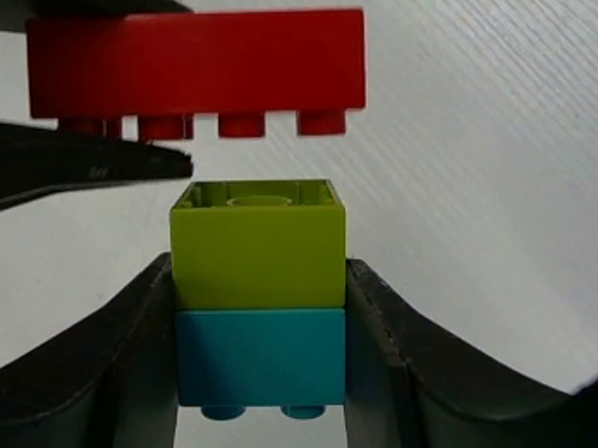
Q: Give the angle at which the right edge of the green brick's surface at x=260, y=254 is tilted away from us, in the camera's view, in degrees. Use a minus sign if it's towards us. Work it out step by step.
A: Normal (right, down, forward): [0.01, 0.22, -0.98]
Result: -3
